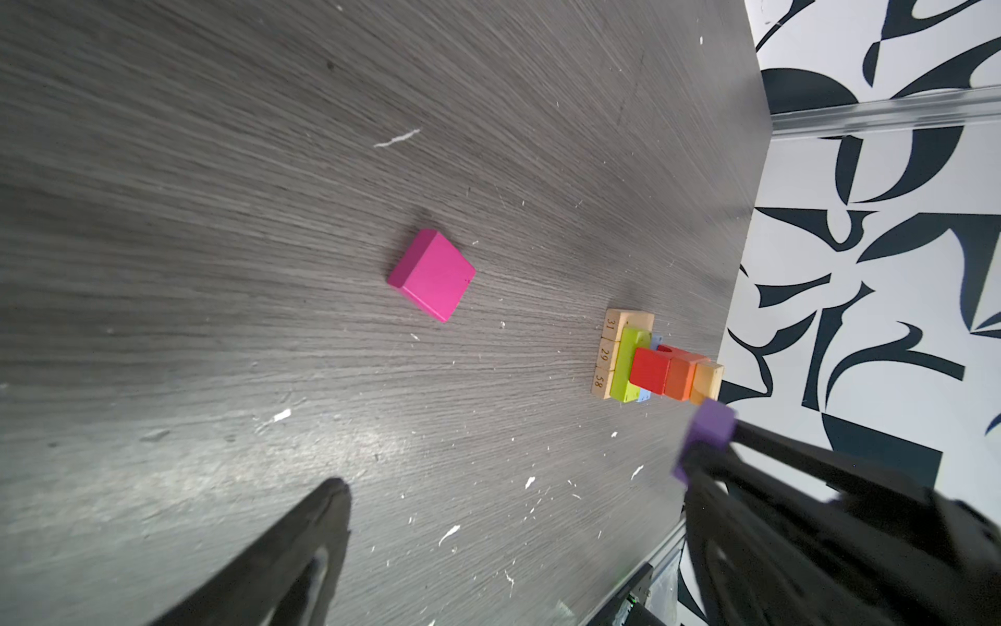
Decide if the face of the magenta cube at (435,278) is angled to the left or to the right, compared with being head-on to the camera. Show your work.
Normal (right, down, forward): x=0.67, y=0.21, z=-0.71
Result: To the right
